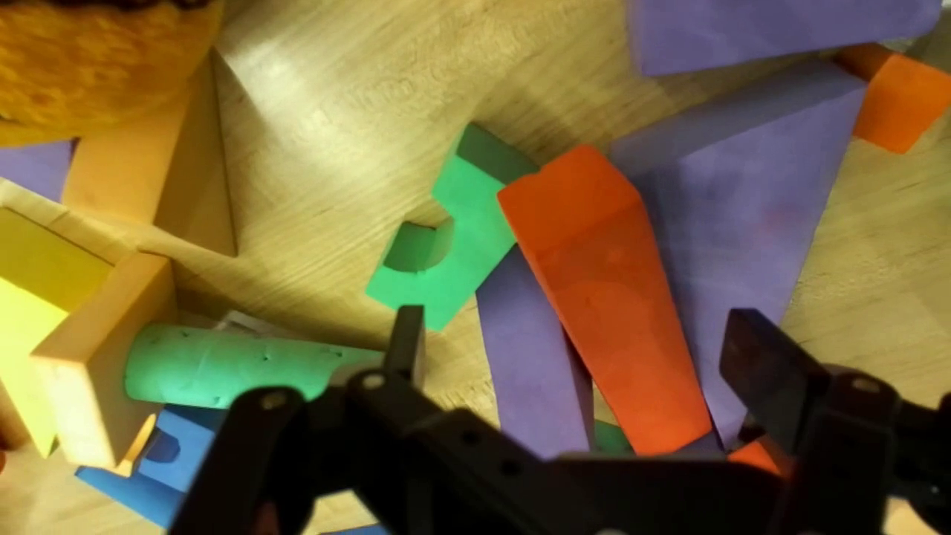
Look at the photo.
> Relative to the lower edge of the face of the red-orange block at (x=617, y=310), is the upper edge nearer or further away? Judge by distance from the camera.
nearer
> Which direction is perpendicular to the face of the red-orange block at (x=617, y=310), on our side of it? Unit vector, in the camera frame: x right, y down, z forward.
x=0.21, y=0.62, z=-0.76
